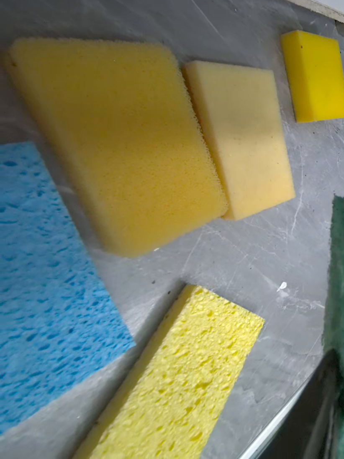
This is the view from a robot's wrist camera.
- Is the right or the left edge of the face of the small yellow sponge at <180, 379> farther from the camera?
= Right
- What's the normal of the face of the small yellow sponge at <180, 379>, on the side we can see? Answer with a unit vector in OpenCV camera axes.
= (0.44, 0.07, -0.89)
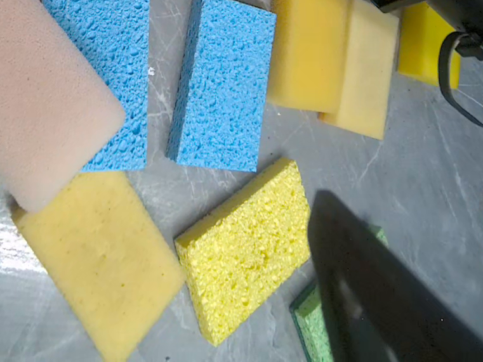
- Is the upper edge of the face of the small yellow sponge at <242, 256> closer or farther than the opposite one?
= Closer
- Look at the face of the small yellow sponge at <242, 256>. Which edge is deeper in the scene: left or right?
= Right
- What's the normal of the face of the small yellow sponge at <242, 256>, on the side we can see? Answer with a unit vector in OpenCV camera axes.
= (0.65, 0.26, -0.71)
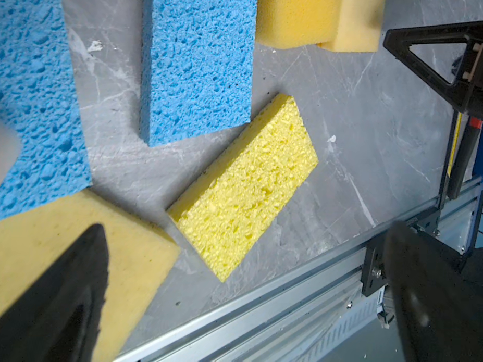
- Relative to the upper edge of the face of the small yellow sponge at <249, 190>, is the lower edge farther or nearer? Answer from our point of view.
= Farther
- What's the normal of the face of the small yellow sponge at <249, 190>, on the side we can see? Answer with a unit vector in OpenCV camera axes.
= (0.61, 0.42, -0.67)
